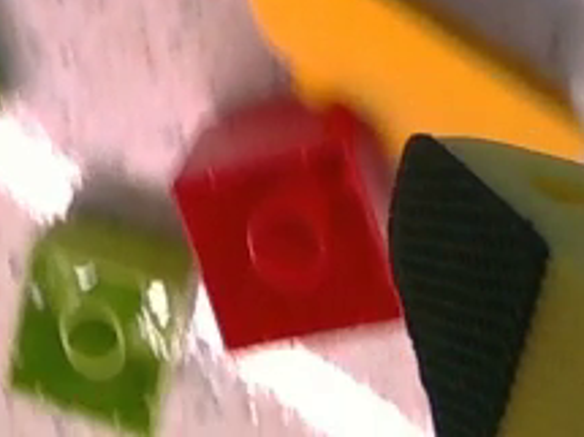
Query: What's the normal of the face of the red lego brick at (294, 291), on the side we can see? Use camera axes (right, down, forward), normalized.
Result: x=-0.17, y=0.26, z=-0.95
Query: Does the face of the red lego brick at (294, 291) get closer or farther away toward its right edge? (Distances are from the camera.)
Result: Closer.
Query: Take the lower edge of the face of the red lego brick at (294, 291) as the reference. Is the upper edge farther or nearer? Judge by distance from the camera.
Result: Nearer.
